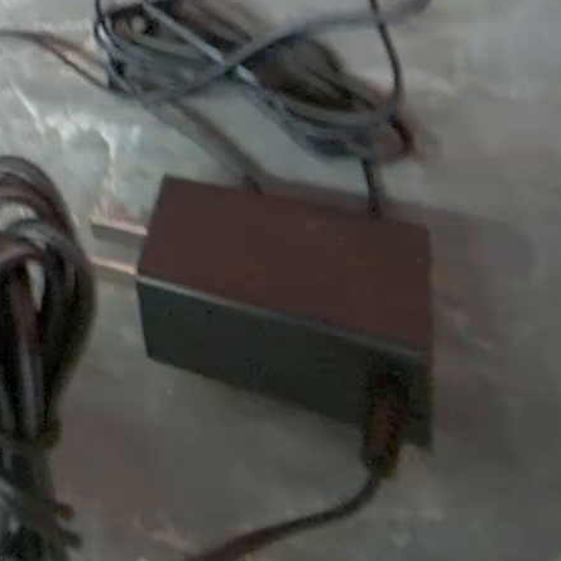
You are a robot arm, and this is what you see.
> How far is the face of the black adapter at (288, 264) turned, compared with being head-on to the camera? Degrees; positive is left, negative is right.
2
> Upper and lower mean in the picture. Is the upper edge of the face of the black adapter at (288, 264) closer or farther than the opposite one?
farther
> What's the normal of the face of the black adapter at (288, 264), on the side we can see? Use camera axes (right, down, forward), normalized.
[-0.03, -0.60, -0.80]
